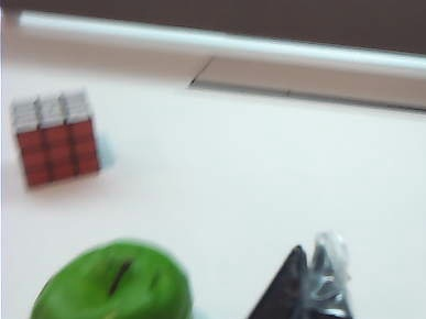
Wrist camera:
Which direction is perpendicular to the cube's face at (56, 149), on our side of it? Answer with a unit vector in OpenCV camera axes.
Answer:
(0.36, 0.54, -0.76)
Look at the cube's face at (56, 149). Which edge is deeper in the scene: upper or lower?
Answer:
Lower
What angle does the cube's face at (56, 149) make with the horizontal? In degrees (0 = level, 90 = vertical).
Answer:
89 degrees
